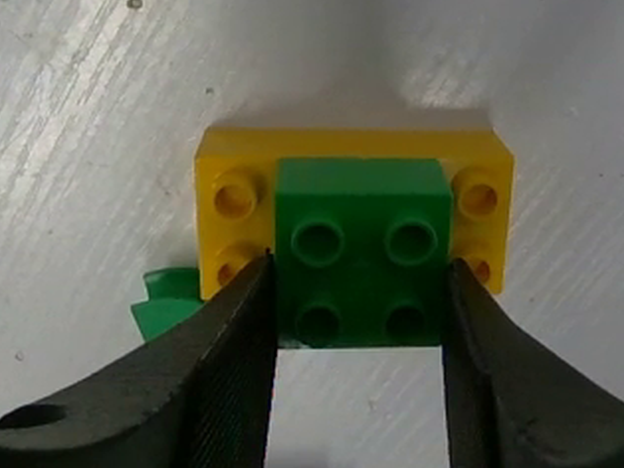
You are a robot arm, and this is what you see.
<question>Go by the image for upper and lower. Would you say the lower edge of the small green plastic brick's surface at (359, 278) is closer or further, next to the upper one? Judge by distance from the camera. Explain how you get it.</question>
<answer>Normal (right, down, forward): [0.02, 0.34, -0.94]
Result: further</answer>
